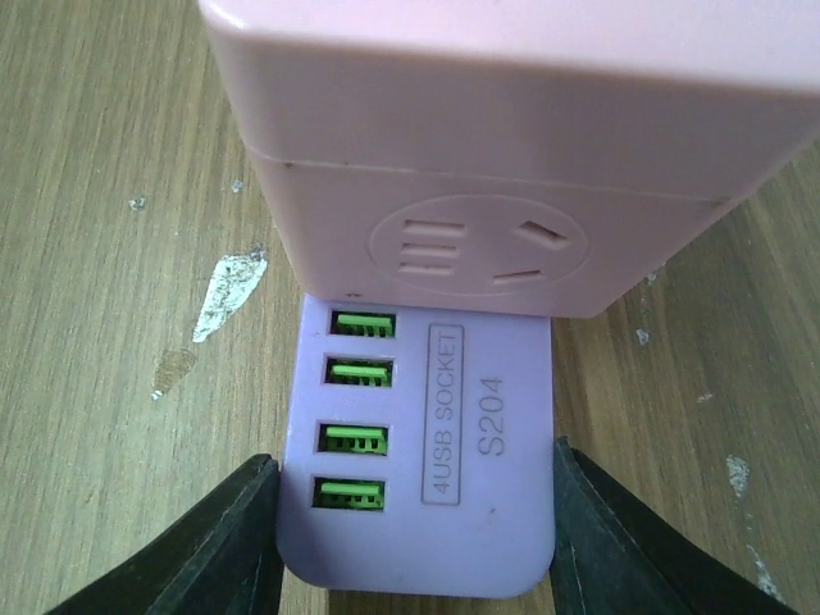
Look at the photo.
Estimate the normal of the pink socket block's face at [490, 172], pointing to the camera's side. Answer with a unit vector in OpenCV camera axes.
[-0.06, 0.93, -0.36]
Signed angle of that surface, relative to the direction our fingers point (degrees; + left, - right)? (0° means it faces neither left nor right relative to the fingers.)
5
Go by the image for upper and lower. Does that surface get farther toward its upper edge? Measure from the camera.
Nope.
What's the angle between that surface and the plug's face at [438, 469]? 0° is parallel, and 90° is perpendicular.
87 deg.
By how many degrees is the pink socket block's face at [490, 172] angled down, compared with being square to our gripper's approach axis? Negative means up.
43
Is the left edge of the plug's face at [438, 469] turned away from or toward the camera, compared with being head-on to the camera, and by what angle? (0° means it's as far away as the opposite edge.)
5 deg toward.
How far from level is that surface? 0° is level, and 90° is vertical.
3 deg.
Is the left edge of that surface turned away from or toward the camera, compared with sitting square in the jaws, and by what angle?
3 deg toward.
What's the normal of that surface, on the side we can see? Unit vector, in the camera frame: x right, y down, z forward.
[0.04, -0.31, -0.95]
